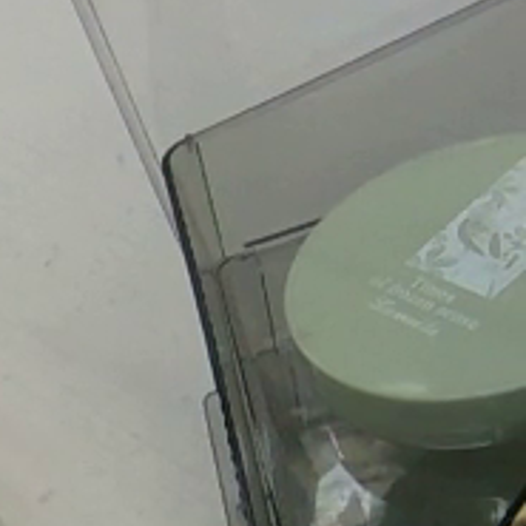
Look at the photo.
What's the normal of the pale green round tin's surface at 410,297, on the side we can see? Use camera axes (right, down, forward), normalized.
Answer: (-0.21, -0.62, -0.75)
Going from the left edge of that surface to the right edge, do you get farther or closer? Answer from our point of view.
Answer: Closer
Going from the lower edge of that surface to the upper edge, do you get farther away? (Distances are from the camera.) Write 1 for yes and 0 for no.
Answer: 1
